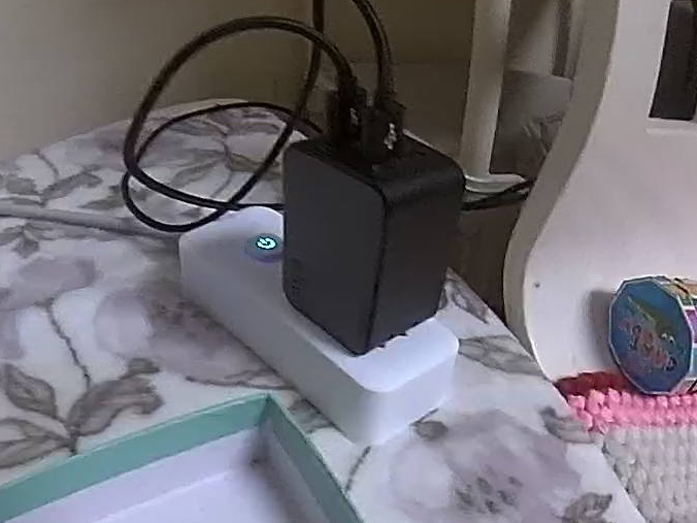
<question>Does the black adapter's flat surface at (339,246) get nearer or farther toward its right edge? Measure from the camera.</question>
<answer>nearer</answer>
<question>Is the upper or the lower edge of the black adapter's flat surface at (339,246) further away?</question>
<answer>the lower edge</answer>
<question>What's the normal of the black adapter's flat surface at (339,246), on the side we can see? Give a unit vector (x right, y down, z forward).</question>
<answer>[-0.68, 0.36, -0.64]</answer>
